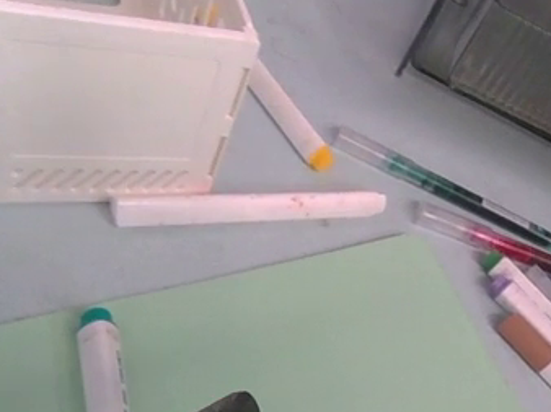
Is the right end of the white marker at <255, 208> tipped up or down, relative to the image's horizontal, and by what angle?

Up by 2°.

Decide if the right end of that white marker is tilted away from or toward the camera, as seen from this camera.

Away.

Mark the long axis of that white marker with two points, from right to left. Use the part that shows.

<385, 203> and <111, 213>

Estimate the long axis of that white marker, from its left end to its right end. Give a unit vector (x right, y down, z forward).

[0.93, -0.05, 0.38]

